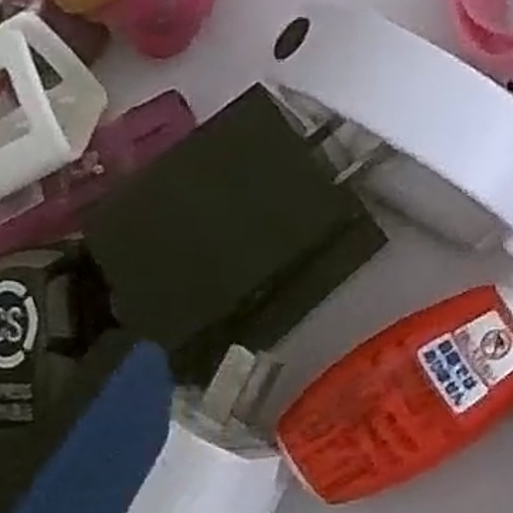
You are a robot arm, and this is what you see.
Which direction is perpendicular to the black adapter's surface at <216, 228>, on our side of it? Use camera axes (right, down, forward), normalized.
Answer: (-0.35, -0.21, -0.91)
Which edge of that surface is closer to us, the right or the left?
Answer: The right edge.
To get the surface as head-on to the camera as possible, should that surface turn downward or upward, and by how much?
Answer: Turn it 15° downward.
